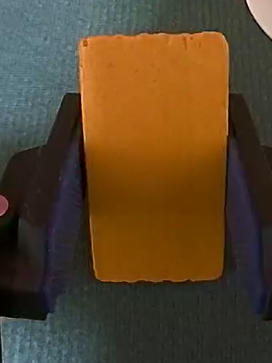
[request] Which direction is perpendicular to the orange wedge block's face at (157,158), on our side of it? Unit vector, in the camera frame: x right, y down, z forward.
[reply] (-0.04, 0.46, -0.89)
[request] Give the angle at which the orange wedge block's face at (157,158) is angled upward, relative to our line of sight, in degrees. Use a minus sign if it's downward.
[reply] -25
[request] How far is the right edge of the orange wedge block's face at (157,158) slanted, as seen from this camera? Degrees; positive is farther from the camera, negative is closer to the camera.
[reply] 0
